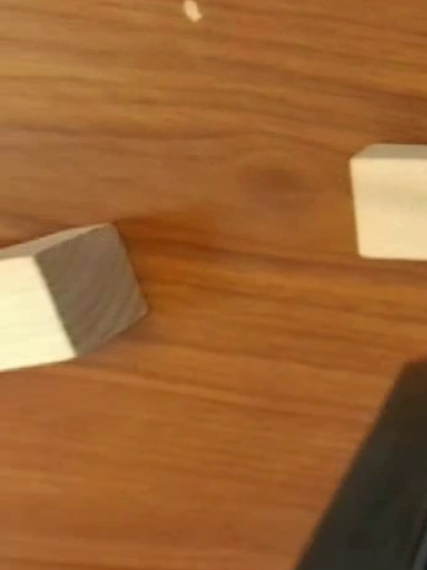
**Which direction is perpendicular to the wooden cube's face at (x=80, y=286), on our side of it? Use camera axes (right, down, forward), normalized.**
(0.81, -0.11, -0.58)

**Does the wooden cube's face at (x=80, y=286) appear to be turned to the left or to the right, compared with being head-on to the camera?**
to the right

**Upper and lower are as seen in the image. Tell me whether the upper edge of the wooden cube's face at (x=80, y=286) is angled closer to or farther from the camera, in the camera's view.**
farther from the camera

